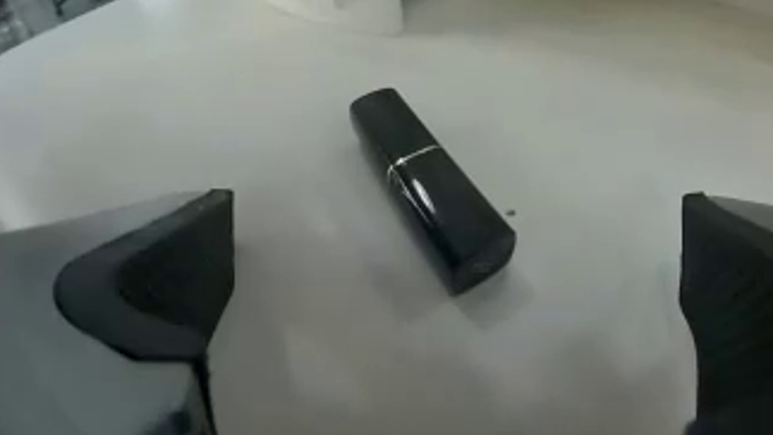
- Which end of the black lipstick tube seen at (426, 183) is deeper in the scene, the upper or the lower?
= Upper.
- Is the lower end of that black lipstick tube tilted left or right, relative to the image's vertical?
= Right.
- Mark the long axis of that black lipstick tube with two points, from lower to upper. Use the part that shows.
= (498, 271) and (362, 96)
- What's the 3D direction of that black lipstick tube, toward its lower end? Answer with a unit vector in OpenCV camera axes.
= (0.48, 0.75, -0.46)
